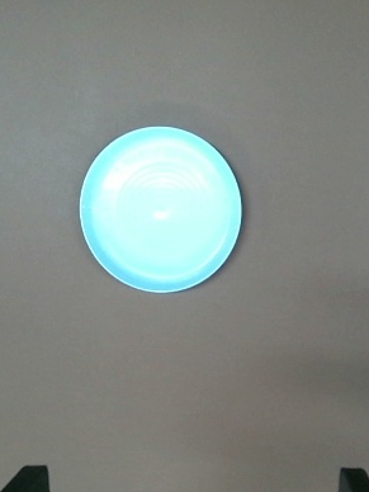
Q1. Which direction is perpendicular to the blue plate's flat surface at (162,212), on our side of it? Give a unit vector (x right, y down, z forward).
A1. (-0.14, 0.07, -0.99)

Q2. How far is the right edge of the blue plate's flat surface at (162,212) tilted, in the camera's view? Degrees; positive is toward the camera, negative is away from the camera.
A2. 11

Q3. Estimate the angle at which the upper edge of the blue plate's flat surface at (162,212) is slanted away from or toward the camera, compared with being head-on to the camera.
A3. 0°.

